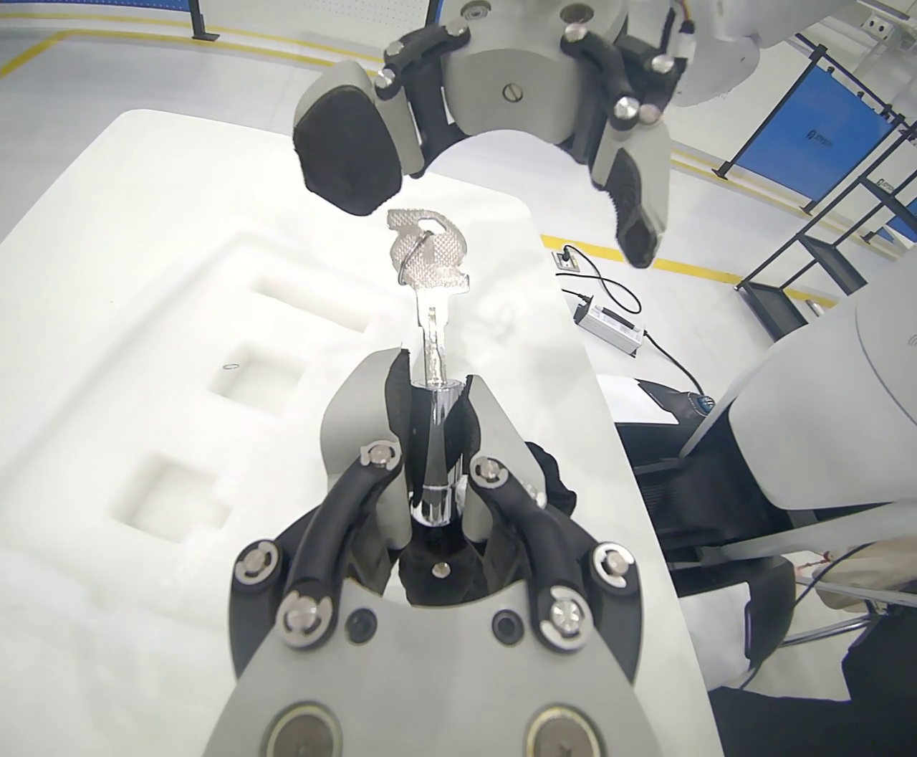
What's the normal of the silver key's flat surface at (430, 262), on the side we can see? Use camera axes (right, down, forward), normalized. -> x=0.12, y=0.02, z=-0.99
